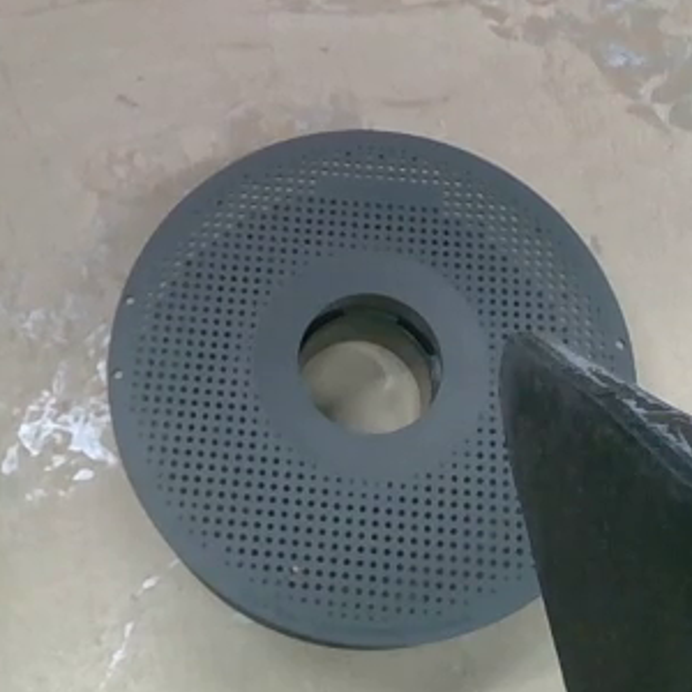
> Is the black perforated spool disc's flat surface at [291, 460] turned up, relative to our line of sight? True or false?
true
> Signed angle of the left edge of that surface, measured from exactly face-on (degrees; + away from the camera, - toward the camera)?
-1
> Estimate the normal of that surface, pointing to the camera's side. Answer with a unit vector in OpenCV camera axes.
(0.07, -0.30, -0.95)
